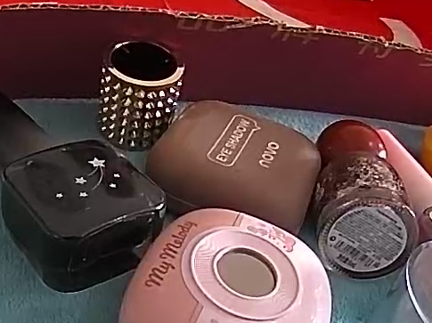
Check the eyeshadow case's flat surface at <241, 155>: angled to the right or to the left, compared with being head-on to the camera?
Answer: to the right
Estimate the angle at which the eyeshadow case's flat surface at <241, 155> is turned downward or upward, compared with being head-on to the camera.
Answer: 53 deg upward
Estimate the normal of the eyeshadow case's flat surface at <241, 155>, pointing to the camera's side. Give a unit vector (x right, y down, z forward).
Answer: (0.22, -0.77, -0.60)
